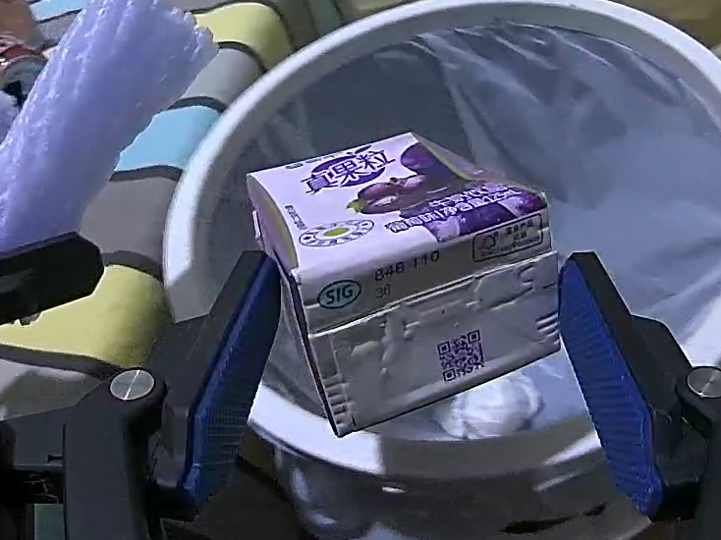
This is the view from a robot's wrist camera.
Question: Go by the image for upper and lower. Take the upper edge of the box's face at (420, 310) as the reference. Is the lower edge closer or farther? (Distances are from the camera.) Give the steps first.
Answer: Normal (right, down, forward): (0.22, 0.36, -0.91)
Result: Farther

